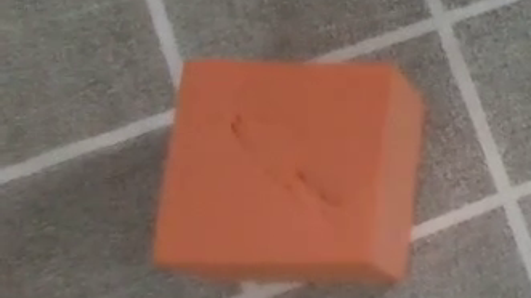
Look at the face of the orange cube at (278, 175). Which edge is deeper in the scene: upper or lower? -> The upper edge.
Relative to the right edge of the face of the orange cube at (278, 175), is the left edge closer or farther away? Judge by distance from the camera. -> Farther away.
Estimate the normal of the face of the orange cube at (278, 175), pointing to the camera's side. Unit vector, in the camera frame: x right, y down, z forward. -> x=-0.25, y=-0.17, z=-0.95
